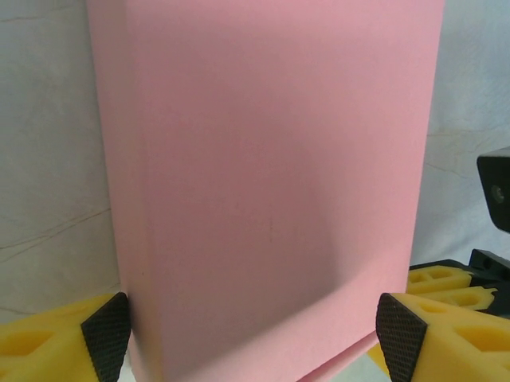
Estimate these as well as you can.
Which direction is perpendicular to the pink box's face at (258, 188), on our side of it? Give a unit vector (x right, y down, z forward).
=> (0.55, 0.21, -0.81)
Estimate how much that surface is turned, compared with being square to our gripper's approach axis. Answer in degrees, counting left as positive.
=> -33
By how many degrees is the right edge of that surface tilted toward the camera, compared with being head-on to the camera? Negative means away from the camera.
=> -35
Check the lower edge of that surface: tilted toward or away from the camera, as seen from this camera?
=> Away from the camera.
